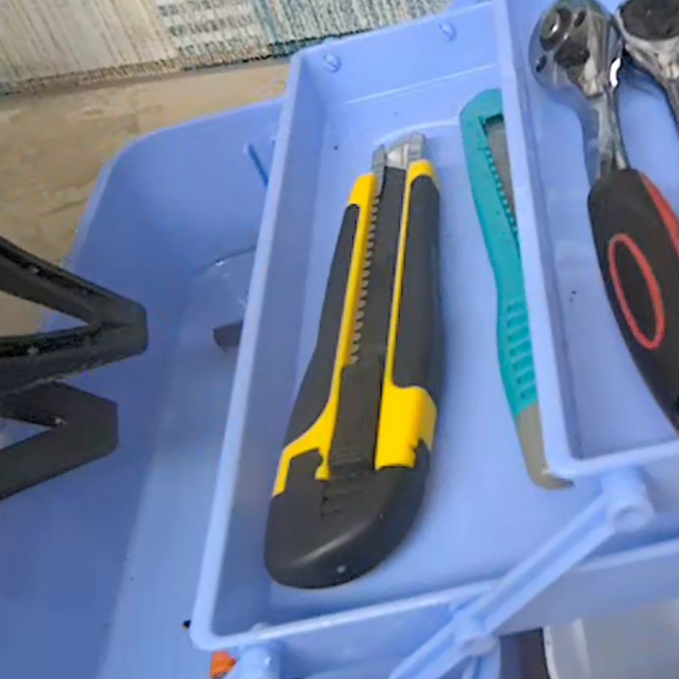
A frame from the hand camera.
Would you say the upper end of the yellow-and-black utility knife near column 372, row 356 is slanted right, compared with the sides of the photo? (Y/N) Y
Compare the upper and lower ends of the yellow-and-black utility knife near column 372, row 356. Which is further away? the upper end
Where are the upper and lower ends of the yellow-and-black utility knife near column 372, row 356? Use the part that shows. column 410, row 132 and column 332, row 593
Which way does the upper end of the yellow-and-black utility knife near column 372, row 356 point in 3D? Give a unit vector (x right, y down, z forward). [0.15, -0.72, 0.68]
